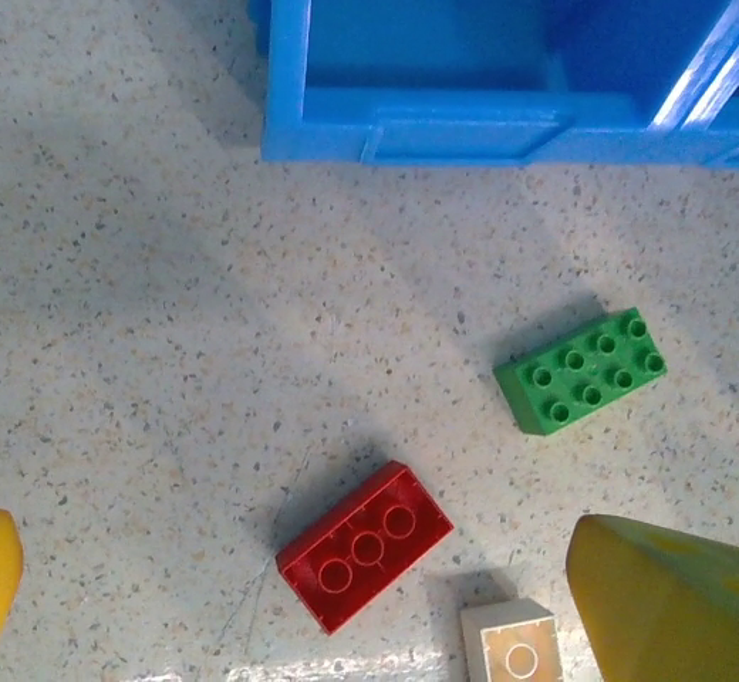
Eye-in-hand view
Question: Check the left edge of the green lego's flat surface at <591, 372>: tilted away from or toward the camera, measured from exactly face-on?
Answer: toward the camera

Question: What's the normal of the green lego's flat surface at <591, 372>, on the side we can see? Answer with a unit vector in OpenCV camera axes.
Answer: x=0.22, y=-0.12, z=-0.97

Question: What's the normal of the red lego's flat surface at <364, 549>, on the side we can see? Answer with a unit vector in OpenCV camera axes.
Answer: x=0.16, y=-0.25, z=-0.95

